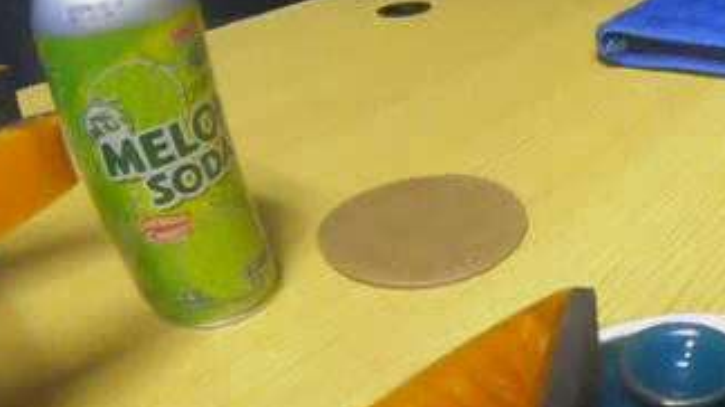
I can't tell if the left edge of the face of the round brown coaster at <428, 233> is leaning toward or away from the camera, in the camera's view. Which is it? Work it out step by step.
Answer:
Normal (right, down, forward): (-0.19, -0.84, -0.51)
Result: away
